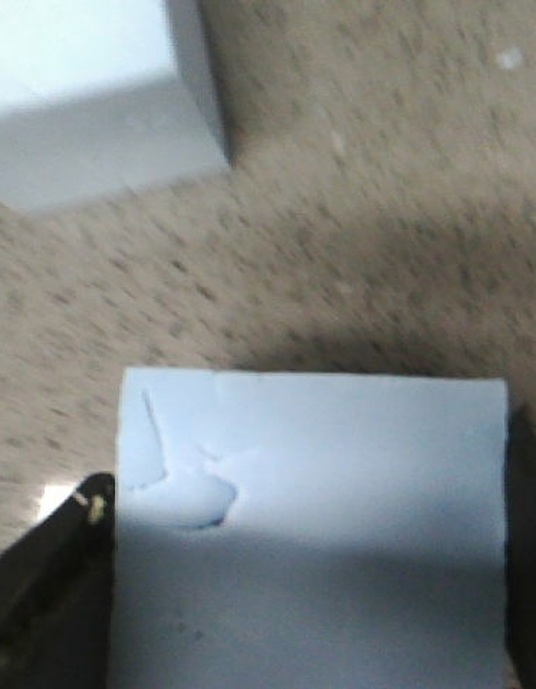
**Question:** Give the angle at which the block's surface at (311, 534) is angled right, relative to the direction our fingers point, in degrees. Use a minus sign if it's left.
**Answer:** 1

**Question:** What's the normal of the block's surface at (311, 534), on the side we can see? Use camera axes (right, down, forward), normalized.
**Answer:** (-0.03, -0.19, -0.98)

